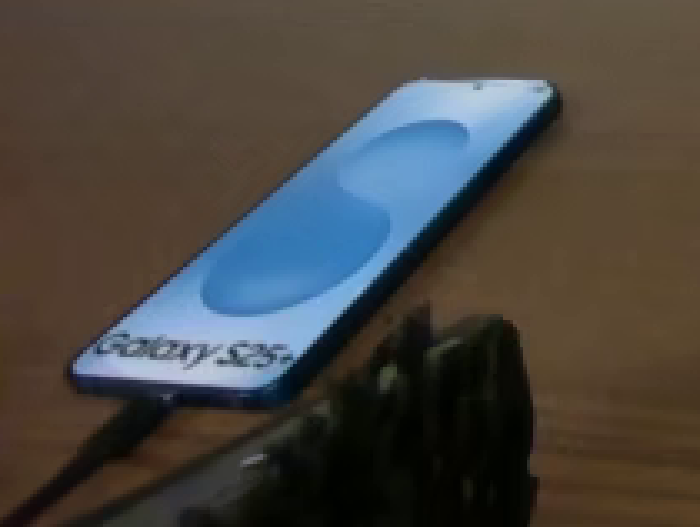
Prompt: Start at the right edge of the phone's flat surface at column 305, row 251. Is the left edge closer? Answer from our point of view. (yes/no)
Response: no

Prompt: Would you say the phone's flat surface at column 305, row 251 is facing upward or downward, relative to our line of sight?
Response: up

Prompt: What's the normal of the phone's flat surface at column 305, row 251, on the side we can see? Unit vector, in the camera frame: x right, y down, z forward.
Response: [-0.35, -0.76, -0.54]

